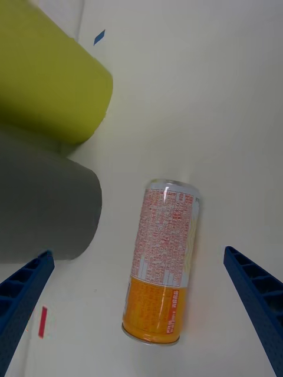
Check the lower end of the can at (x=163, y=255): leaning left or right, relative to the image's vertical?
left
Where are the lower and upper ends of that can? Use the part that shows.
(x=148, y=342) and (x=175, y=181)
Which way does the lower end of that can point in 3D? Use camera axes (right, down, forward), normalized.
(-0.18, 0.97, -0.15)
